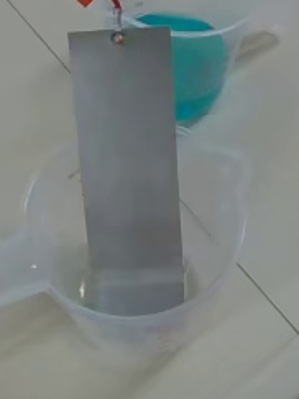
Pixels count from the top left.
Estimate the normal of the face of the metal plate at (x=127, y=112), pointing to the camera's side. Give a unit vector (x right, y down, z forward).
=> (0.09, 0.37, -0.92)
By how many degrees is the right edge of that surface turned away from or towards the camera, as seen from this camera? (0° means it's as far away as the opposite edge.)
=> 3 deg away from the camera
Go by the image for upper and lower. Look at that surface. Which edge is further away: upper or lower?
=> the lower edge
